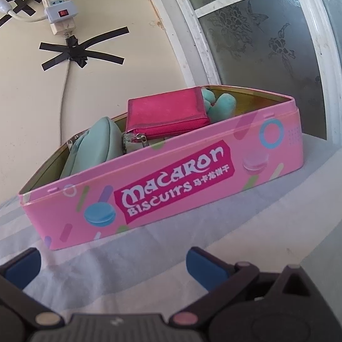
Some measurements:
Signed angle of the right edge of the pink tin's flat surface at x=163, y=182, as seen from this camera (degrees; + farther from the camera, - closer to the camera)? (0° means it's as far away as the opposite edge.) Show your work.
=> Normal (right, down, forward): [0.17, 0.38, -0.91]
Result: 9
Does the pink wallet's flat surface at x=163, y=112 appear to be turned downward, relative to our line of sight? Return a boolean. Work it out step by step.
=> Normal (right, down, forward): [-0.18, -0.51, -0.84]
Result: false
